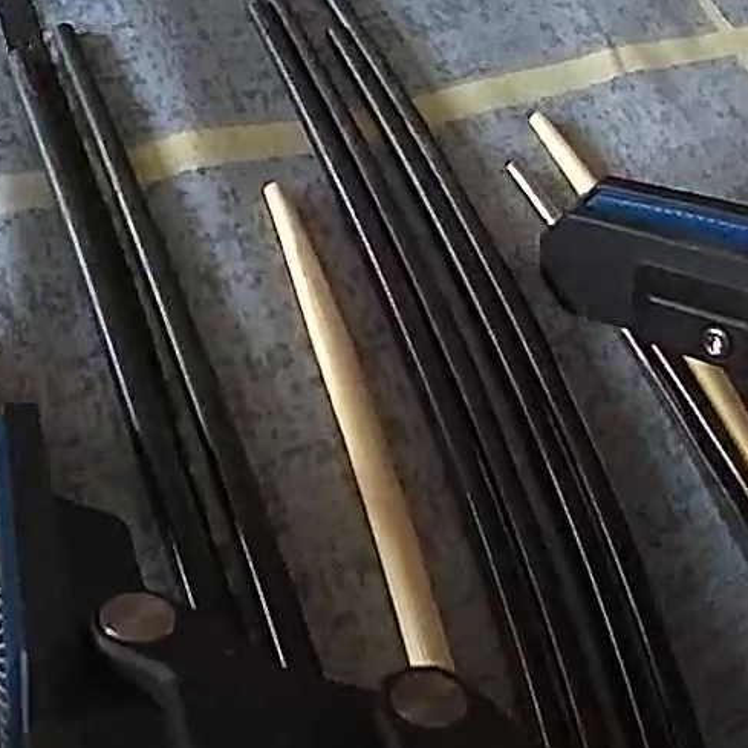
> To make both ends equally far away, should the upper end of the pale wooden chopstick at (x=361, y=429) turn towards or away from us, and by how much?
turn it towards us by 8 degrees
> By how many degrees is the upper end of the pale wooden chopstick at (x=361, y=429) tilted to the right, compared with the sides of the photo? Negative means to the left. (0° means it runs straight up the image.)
-18
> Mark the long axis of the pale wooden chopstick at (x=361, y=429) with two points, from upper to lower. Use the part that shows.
(x=272, y=182) and (x=435, y=679)
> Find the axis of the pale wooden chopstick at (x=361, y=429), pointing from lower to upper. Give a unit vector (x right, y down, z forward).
(-0.35, -0.92, 0.17)
